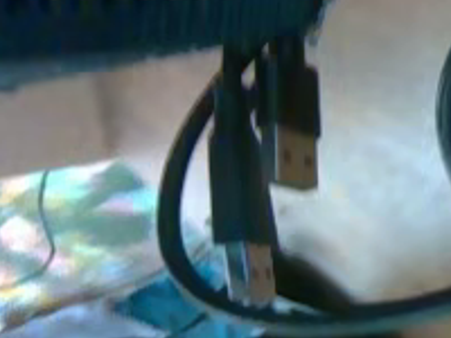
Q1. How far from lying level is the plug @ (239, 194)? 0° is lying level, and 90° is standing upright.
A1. 11°

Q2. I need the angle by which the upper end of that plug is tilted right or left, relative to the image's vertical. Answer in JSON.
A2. {"direction": "left", "degrees": 7}

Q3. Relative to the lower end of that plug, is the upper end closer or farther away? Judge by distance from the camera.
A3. farther away

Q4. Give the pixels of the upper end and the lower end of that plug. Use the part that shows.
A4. (226, 79) and (253, 307)

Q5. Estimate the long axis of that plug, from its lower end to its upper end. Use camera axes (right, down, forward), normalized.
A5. (-0.09, -0.97, 0.21)

